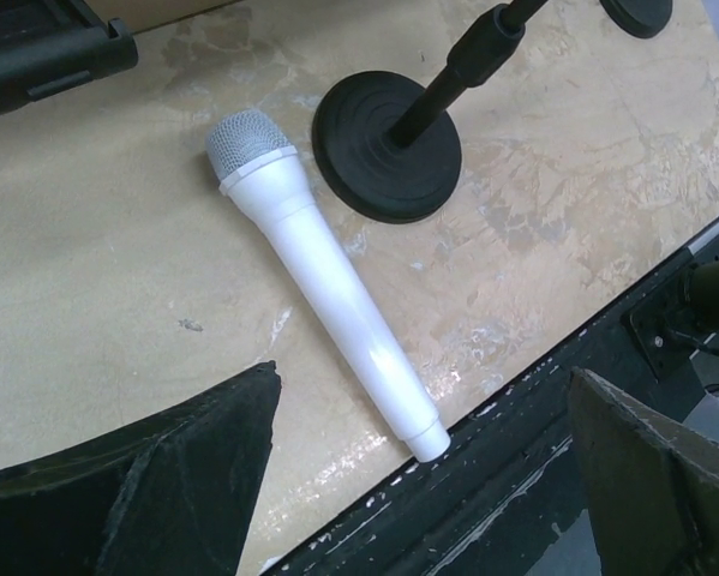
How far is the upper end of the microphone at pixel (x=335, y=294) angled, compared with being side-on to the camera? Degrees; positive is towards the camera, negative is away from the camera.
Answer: 5
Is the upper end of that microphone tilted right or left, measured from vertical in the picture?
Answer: left
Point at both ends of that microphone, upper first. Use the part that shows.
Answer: (x=222, y=119) and (x=441, y=454)
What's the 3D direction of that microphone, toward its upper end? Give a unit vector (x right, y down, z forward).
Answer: (-0.53, -0.84, -0.10)
